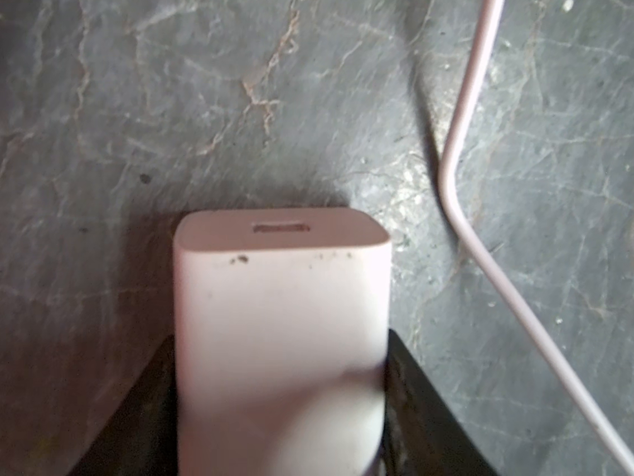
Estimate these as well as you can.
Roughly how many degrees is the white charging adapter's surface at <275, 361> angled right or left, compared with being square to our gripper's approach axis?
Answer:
8° right.
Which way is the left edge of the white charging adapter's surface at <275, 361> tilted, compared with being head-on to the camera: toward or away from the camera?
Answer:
Toward the camera.
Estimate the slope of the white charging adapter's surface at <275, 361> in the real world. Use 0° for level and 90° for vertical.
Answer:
2°.
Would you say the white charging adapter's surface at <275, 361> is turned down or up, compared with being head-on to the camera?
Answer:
Down.
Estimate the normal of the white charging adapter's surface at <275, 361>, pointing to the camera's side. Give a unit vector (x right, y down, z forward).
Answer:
(0.22, 0.33, -0.92)
